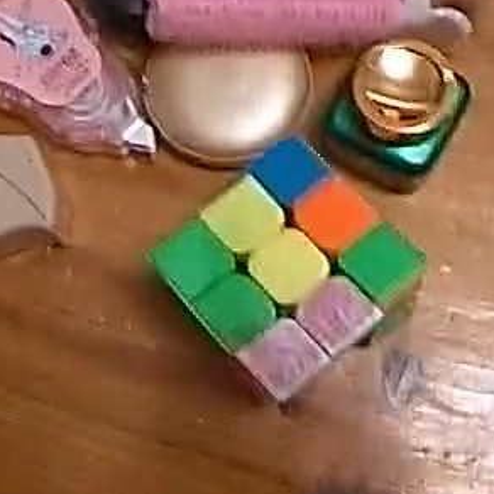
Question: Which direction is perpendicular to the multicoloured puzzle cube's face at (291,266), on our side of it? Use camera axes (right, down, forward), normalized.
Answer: (-0.02, -0.18, -0.98)

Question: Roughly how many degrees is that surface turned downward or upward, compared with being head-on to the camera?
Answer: 9° upward

